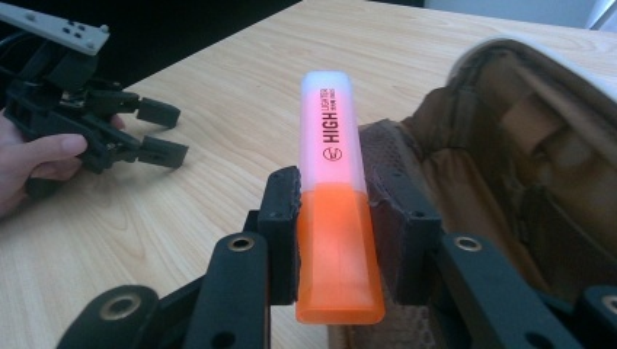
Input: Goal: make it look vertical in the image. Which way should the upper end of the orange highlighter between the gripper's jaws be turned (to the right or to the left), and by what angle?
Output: turn it to the right by 2 deg
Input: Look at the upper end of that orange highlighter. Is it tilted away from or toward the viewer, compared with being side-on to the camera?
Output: away from the viewer
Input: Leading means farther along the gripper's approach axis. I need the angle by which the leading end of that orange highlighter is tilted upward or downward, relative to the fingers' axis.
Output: upward by 34 deg
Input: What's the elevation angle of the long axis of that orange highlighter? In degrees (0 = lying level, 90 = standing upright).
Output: 7 deg
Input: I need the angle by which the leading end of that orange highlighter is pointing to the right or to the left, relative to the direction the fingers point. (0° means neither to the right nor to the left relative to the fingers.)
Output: to the right by 1 deg
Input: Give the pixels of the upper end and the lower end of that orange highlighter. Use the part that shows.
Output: (327, 71) and (337, 324)
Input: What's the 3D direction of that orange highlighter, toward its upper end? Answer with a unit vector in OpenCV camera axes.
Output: (0.01, -0.79, 0.62)
